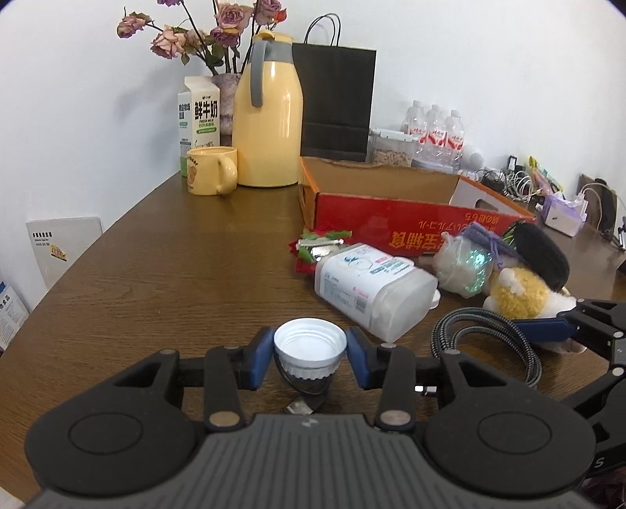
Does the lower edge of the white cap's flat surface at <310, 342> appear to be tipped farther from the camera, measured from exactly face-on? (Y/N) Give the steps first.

Normal (right, down, forward): (0.06, -0.87, -0.49)
Result: N

